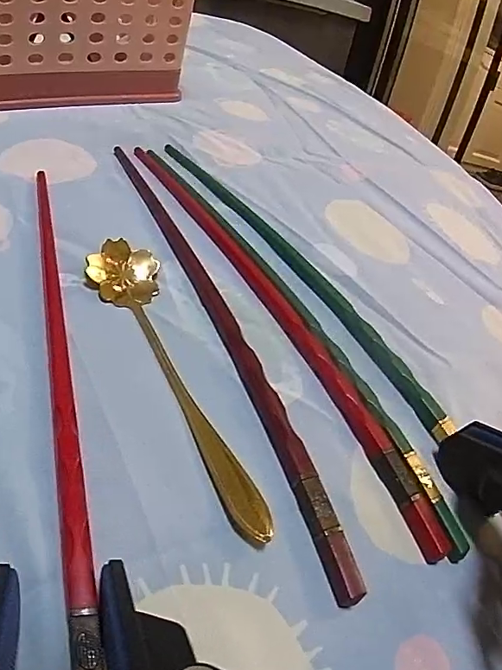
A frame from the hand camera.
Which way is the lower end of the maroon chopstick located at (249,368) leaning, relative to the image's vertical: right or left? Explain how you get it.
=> Ends: lower (355,604); upper (115,148)
Result: Right
